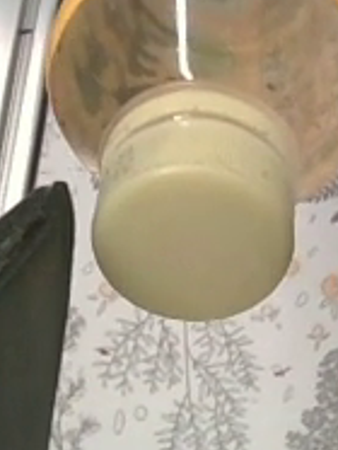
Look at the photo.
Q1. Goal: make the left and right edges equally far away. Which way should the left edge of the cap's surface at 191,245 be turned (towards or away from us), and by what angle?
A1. turn it 1 degree towards us

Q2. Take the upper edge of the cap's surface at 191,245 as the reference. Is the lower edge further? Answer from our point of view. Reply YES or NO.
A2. YES

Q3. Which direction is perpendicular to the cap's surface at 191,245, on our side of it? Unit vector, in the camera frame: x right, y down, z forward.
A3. [-0.03, 0.62, -0.78]

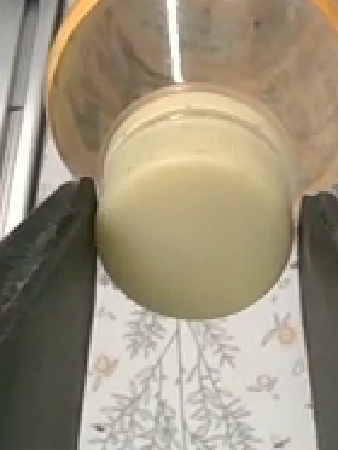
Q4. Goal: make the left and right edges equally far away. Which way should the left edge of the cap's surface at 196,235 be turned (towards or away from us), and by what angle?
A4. turn it 1 degree away from us

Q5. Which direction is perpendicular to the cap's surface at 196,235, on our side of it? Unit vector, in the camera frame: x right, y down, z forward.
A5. [-0.01, 0.48, -0.88]

